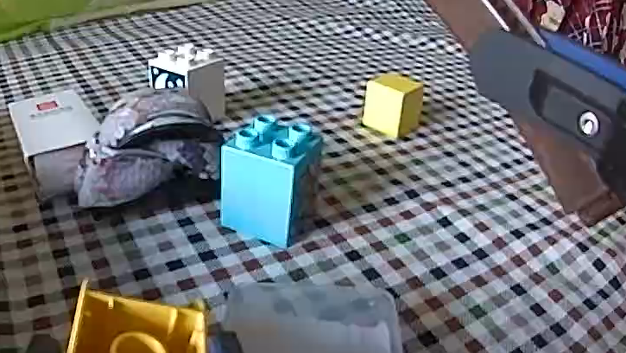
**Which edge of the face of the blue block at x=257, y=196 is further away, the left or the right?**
left

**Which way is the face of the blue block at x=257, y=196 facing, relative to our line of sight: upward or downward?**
down

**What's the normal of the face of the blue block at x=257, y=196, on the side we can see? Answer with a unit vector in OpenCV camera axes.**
(-0.37, 0.40, -0.84)

